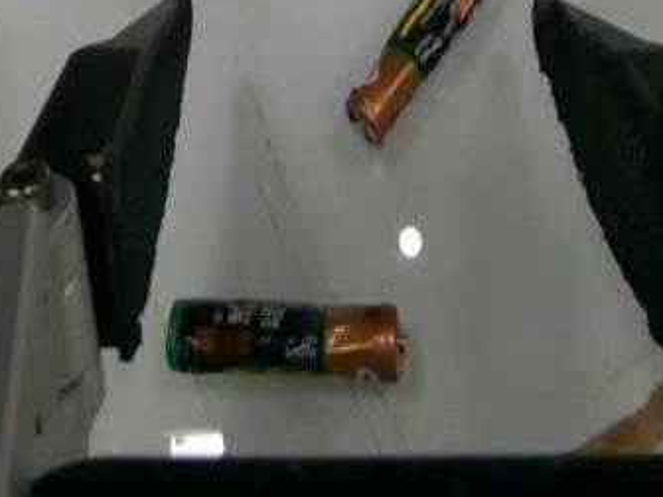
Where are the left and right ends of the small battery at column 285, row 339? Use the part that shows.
column 166, row 334 and column 403, row 343
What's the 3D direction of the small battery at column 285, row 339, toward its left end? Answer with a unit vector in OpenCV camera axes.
[-0.99, 0.00, 0.14]
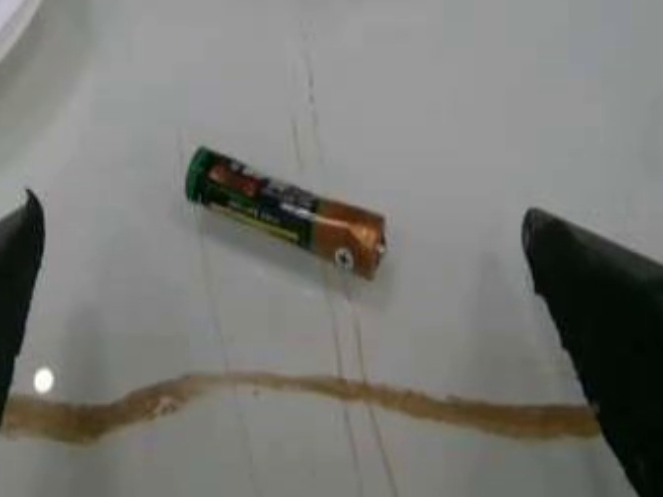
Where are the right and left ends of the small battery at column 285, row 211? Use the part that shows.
column 385, row 252 and column 188, row 171
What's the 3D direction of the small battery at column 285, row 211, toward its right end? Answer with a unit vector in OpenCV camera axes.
[0.93, 0.30, -0.21]
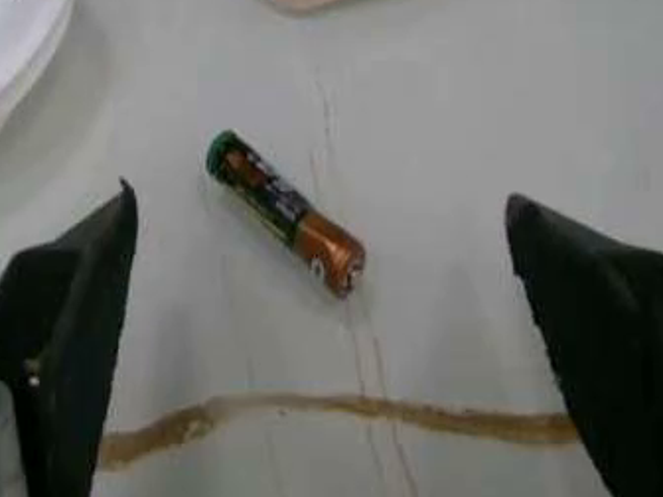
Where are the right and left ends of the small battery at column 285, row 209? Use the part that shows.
column 358, row 279 and column 212, row 140
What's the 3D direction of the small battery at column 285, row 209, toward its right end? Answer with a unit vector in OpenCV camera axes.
[0.73, 0.52, -0.43]
